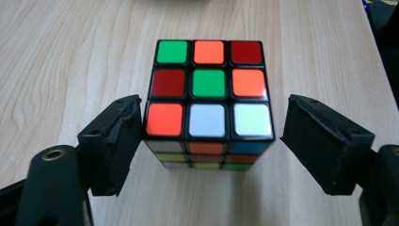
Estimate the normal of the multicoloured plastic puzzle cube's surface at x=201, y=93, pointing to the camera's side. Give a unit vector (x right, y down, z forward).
(-0.04, -0.40, -0.91)

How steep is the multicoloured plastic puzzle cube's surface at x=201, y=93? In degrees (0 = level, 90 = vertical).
3°

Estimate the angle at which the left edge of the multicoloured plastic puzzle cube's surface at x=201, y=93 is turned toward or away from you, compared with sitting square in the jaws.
away by 2°

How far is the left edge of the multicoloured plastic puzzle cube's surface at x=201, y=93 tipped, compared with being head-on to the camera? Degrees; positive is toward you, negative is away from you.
-2

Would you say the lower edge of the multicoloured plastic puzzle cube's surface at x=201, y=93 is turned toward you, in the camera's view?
yes

